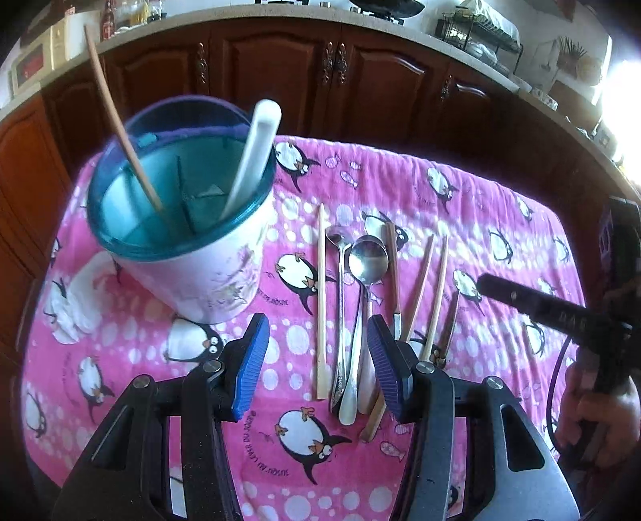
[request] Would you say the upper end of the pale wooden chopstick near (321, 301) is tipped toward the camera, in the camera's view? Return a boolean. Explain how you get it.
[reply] Ends: upper (321, 202); lower (321, 399)
Axis, lower to upper (right, down, forward): (0.00, -0.82, 0.57)
Result: False
